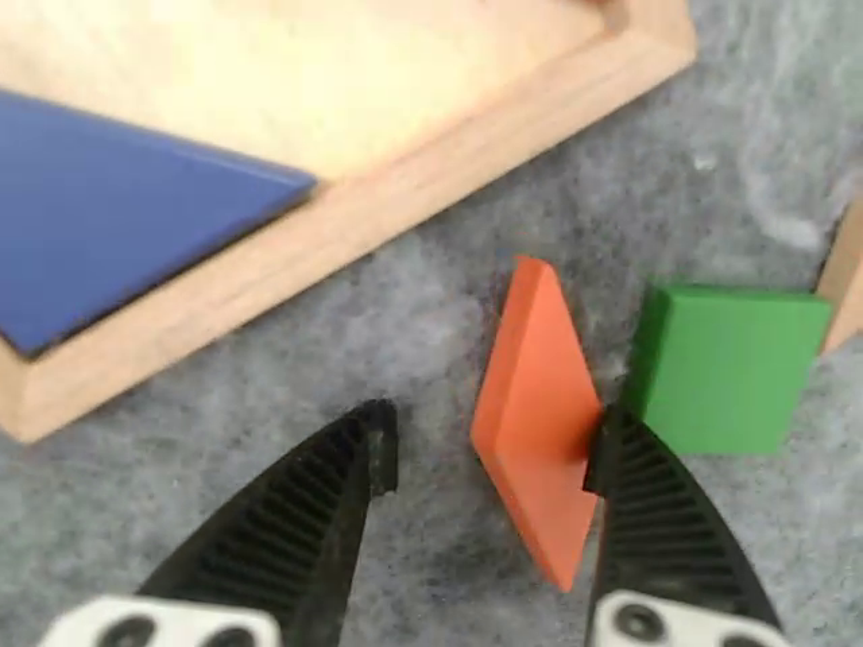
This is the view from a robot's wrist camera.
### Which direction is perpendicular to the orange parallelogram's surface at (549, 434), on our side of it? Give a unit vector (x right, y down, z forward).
x=0.50, y=0.30, z=-0.81

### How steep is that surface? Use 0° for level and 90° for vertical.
14 degrees

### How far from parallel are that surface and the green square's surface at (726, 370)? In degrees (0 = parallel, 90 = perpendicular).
16 degrees

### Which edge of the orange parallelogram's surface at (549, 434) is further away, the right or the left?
The right edge

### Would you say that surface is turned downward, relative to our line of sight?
Yes

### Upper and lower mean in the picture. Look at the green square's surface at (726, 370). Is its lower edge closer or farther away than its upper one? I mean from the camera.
Farther away

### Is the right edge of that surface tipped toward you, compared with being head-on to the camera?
No

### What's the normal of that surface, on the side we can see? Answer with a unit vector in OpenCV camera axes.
x=0.24, y=0.38, z=-0.89

